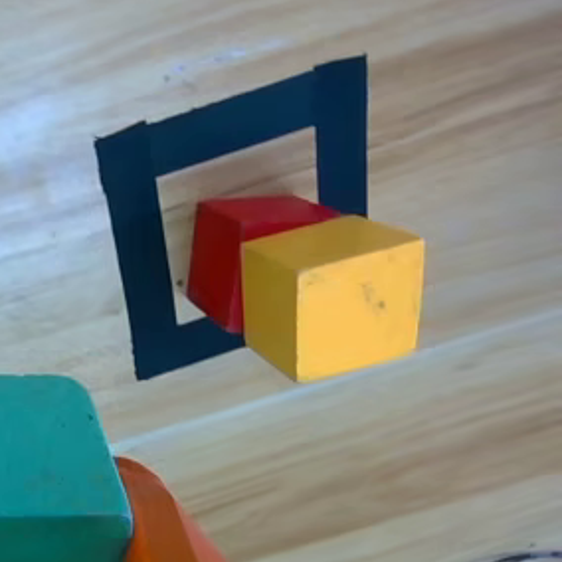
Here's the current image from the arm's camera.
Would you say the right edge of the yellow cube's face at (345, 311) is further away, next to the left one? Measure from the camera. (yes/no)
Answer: yes
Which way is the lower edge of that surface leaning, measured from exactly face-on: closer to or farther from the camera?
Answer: farther
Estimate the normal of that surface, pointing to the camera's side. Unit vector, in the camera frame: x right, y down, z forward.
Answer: [0.45, 0.30, -0.84]
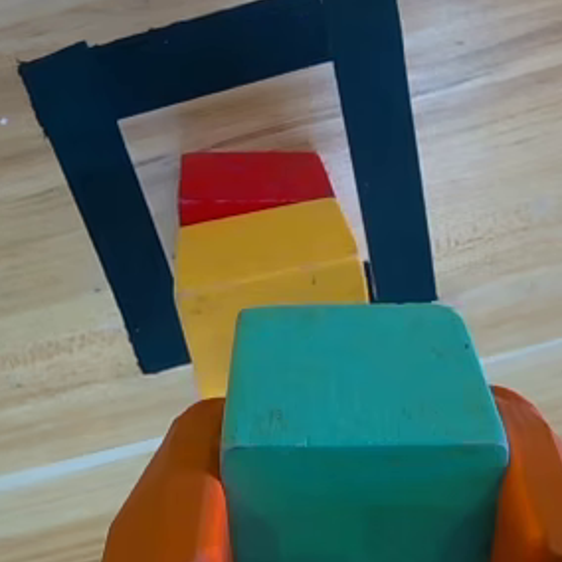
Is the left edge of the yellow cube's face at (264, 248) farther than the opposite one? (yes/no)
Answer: yes
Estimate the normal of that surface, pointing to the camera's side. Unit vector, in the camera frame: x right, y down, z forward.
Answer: [-0.18, -0.87, -0.47]
